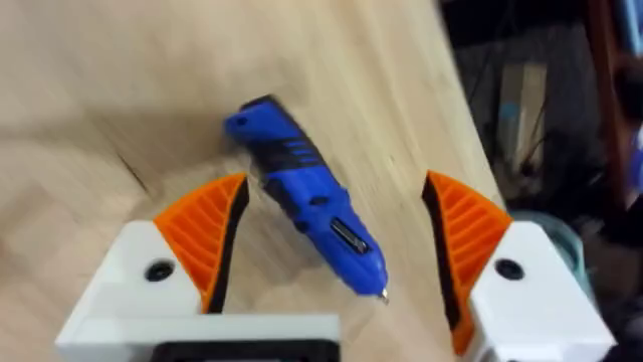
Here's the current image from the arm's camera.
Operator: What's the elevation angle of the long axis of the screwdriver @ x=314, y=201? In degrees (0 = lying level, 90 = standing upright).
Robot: 10°
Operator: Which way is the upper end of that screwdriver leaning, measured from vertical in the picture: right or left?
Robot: left
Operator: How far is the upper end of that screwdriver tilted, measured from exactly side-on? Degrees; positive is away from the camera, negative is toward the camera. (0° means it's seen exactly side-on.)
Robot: -19
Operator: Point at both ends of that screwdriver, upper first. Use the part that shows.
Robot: x=243, y=104 and x=385, y=300
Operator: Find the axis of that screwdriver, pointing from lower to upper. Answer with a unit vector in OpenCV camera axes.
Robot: (-0.56, -0.79, -0.26)
